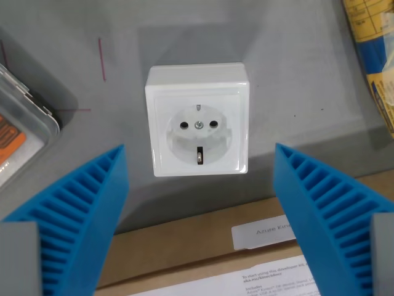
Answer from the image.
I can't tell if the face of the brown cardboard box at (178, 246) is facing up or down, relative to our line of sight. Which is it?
Up.

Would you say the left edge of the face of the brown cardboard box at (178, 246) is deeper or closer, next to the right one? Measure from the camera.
Deeper.

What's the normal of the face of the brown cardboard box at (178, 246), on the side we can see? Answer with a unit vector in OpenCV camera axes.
[-0.28, -0.89, -0.36]

